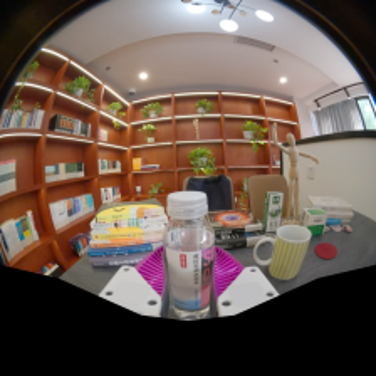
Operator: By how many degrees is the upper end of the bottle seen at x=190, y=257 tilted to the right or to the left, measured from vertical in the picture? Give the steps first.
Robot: Ends: upper x=190, y=192; lower x=189, y=319
Result: 0 degrees
